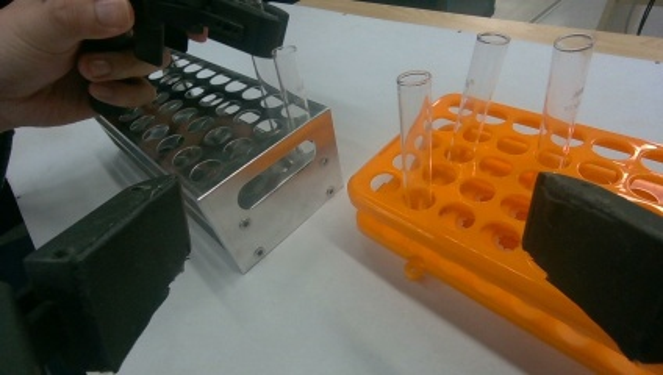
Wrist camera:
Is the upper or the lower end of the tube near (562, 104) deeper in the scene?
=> The lower end.
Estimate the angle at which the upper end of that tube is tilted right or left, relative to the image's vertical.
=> 12 degrees right.
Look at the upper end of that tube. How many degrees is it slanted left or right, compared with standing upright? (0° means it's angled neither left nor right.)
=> 6 degrees left.
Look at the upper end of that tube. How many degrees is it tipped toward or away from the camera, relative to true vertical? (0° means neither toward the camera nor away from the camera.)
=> 10 degrees toward the camera.
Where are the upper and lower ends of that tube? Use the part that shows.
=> (577, 33) and (549, 167)
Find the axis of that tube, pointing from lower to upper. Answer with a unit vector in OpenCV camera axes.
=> (-0.33, -0.60, -0.73)
